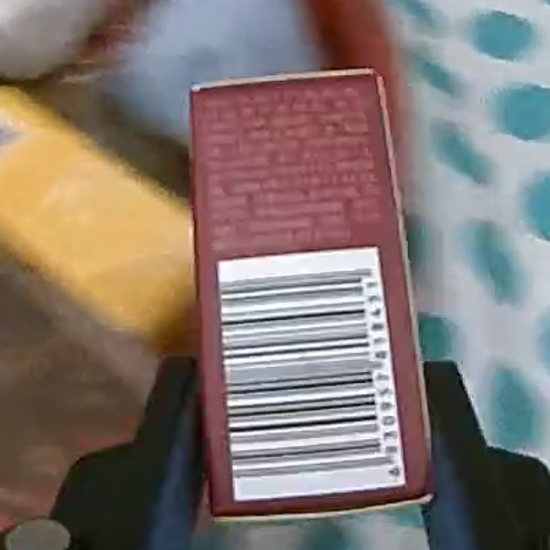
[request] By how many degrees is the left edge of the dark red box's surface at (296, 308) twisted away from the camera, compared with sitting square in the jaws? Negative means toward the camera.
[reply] 4
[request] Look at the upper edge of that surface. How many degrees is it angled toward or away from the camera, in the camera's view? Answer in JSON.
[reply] {"direction": "away", "degrees": 4}
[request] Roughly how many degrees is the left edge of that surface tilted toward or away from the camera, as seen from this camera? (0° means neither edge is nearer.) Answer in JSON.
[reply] {"direction": "away", "degrees": 4}
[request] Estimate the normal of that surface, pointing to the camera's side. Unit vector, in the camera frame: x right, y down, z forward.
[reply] [-0.10, -0.11, -0.99]
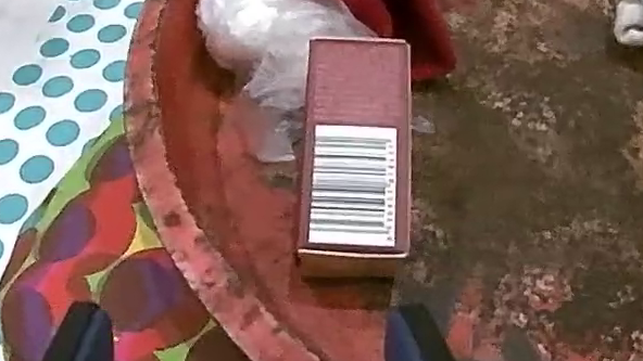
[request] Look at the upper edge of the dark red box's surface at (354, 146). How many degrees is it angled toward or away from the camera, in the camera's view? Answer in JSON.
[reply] {"direction": "away", "degrees": 22}
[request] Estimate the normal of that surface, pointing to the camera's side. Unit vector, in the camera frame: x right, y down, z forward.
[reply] [0.01, -0.32, -0.95]
